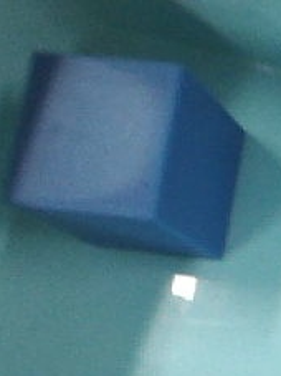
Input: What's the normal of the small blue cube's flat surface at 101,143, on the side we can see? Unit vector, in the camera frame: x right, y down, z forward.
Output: [-0.44, -0.34, -0.83]
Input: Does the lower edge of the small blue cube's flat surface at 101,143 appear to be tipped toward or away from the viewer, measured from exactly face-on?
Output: Toward.
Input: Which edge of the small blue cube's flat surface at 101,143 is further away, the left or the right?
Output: Left.
